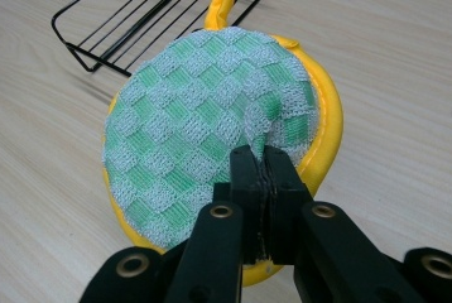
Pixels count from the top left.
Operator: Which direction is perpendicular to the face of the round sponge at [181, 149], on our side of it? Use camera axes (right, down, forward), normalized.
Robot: x=-0.25, y=-0.17, z=-0.95
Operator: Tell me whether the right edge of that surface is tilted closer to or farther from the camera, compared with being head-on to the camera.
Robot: closer
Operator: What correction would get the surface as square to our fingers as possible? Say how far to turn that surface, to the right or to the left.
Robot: turn it 15° right
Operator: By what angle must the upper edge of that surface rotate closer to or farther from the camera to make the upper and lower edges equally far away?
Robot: turn it 11° closer to the camera
